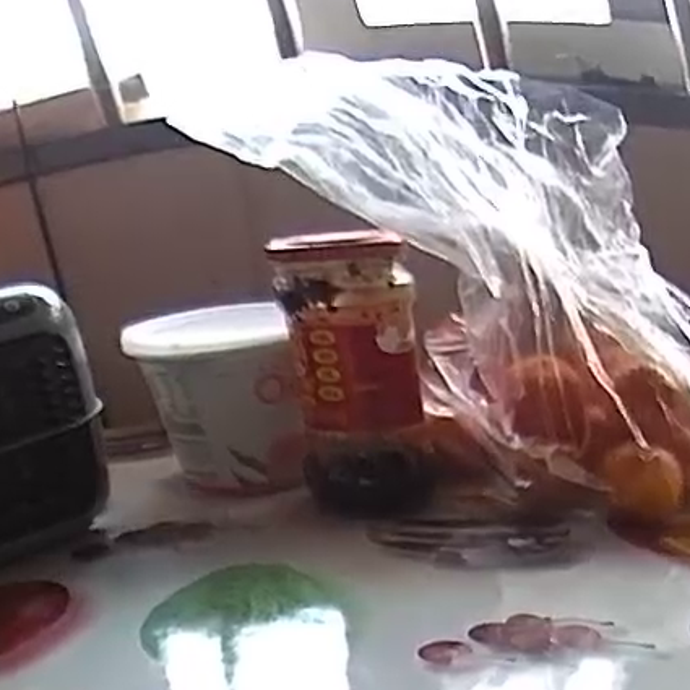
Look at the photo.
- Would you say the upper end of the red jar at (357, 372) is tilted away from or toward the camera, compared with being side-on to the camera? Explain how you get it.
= Ends: upper (334, 232); lower (374, 514)
Axis, lower to upper (right, down, forward): x=-0.10, y=-0.98, z=-0.19
Result: Toward the camera.
